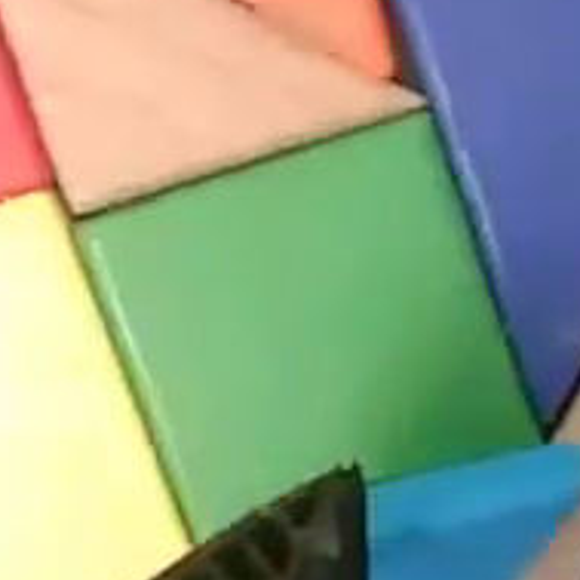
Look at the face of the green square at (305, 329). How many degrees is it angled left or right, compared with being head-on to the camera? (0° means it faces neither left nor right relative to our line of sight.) 8° left
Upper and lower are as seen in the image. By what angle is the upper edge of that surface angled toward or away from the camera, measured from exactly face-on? 9° toward
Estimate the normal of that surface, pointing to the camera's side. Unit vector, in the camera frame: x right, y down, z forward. [-0.16, 0.12, -0.98]
